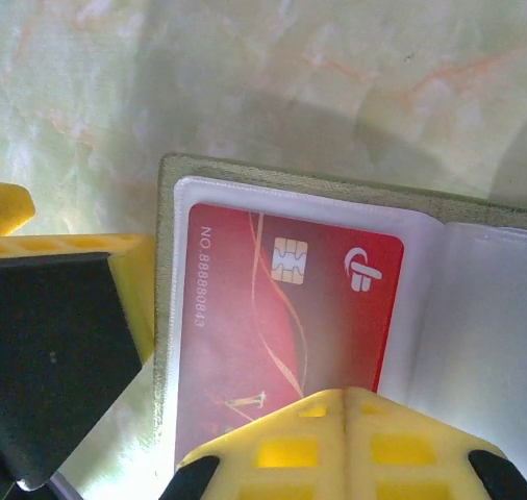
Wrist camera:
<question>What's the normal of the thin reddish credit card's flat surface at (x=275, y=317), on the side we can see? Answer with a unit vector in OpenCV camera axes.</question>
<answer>(-0.41, 0.19, -0.89)</answer>
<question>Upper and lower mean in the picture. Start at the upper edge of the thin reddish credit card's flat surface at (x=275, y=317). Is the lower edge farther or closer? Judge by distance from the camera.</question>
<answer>farther</answer>
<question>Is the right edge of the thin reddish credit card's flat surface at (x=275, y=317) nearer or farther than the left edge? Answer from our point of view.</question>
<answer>nearer</answer>
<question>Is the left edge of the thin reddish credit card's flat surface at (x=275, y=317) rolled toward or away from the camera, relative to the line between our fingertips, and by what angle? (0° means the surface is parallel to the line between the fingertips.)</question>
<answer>away from the camera by 14 deg</answer>
